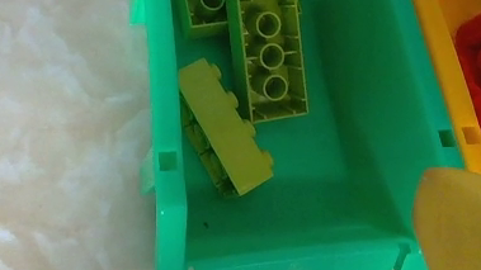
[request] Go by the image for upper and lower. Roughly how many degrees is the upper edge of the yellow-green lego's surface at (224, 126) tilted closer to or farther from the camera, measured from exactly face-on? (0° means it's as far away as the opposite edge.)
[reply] farther by 11 degrees
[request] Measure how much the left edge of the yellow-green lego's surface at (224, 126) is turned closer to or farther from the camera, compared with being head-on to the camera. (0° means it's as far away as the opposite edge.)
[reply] closer by 13 degrees
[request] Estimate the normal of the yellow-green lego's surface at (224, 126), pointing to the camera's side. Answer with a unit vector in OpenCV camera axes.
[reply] [0.25, -0.18, -0.95]
